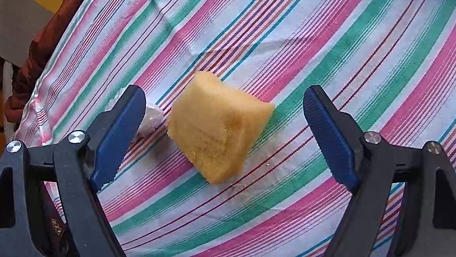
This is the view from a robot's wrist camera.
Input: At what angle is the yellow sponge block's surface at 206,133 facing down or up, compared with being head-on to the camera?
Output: 5° down.
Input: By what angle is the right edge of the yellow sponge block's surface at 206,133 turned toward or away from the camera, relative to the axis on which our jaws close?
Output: 39° toward.
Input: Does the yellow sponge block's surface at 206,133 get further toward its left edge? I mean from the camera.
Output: Yes.
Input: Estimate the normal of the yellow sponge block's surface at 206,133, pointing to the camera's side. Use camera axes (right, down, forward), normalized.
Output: (-0.61, 0.06, -0.79)
